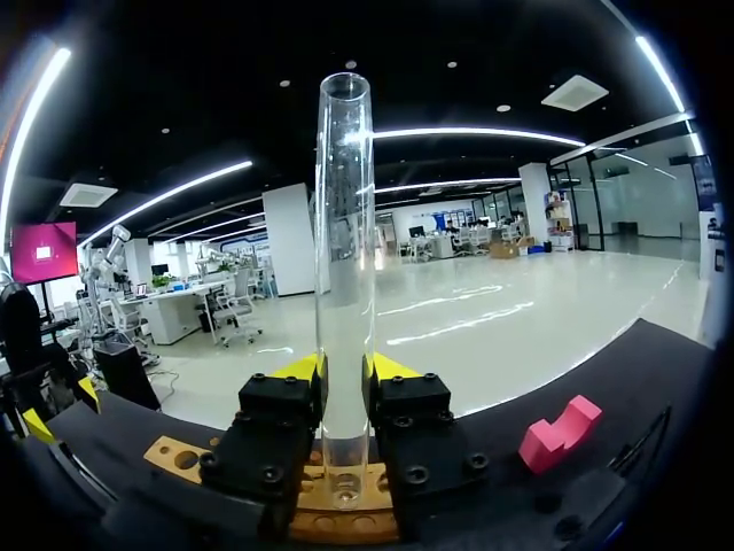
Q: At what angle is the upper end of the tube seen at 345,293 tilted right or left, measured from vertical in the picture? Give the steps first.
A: Ends: upper 346,73; lower 349,509
Result: 0 degrees
